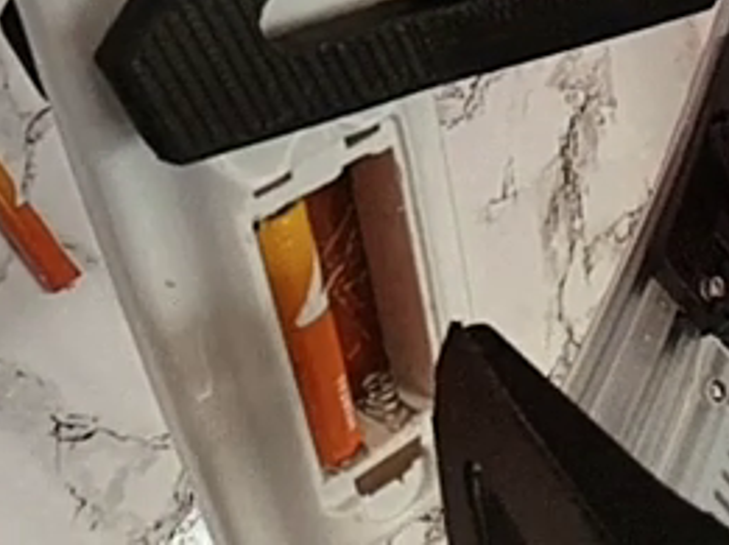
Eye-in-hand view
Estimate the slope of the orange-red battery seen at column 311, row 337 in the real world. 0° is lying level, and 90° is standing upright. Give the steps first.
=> Ends: lower column 345, row 466; upper column 277, row 208
Axis, upper to lower (right, down, forward): [0.20, 0.82, 0.54]
Up: [0.57, -0.26, -0.78]
Result: 32 degrees
